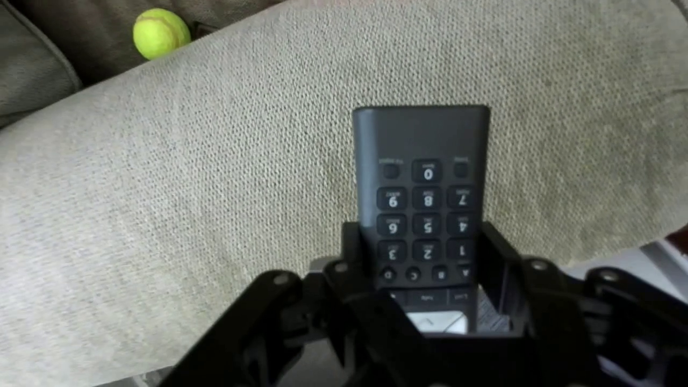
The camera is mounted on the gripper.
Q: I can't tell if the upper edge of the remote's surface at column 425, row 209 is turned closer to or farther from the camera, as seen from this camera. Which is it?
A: Closer
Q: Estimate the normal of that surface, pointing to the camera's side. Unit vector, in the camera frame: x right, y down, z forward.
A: x=-0.01, y=0.16, z=-0.99
